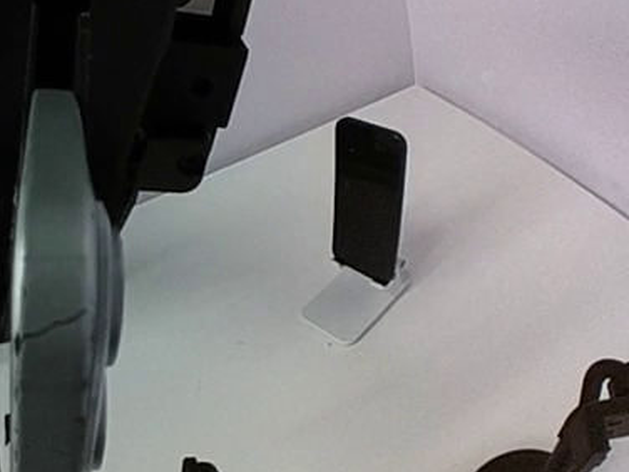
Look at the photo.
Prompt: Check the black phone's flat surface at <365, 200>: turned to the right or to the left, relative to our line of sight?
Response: to the left

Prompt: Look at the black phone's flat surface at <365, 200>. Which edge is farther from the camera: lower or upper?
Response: the lower edge

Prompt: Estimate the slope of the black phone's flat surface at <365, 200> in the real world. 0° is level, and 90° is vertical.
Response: 81°

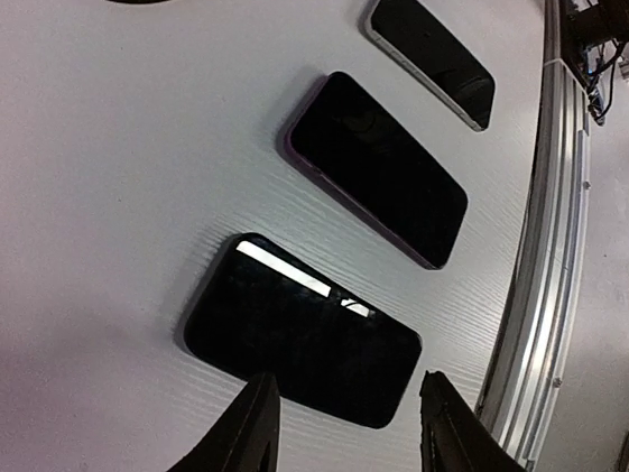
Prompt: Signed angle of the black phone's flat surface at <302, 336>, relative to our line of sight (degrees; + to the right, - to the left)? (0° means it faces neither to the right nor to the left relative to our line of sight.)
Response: 26

